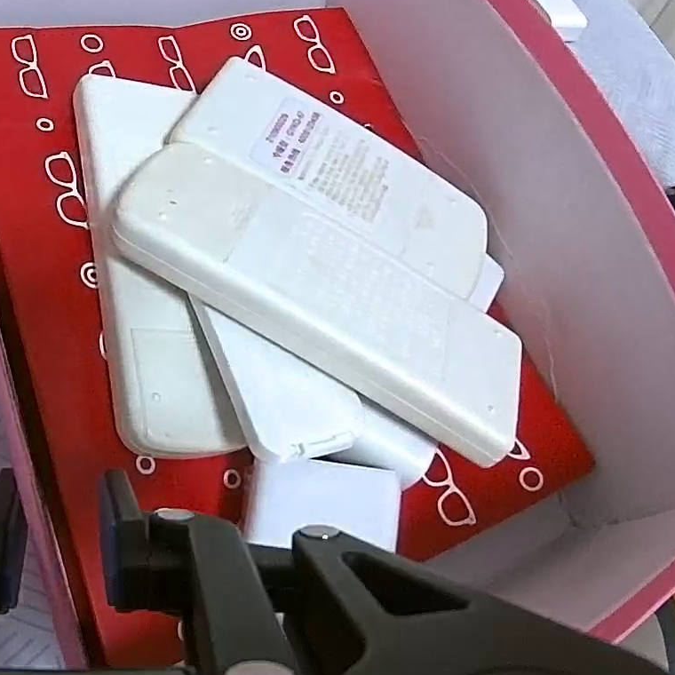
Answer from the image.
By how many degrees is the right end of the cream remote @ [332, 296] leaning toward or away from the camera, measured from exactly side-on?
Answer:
7 deg away
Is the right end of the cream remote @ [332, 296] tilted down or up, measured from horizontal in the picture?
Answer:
down
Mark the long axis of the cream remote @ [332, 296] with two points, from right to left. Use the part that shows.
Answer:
[525, 426] and [129, 177]
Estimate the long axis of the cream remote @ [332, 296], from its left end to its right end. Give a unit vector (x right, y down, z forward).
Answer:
[0.84, 0.52, 0.14]
